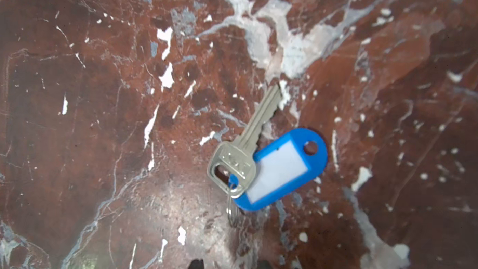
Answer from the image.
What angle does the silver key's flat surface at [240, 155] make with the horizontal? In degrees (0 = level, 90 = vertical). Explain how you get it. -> Normal (right, down, forward): x=-0.37, y=-0.19, z=-0.91
Up: x=-0.29, y=-0.07, z=-0.95
Result: 9 degrees
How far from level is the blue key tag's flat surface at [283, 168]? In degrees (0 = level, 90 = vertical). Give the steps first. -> Normal (right, down, forward): x=-0.26, y=-0.07, z=-0.96
Up: x=-0.29, y=-0.07, z=-0.95
Result: 2 degrees
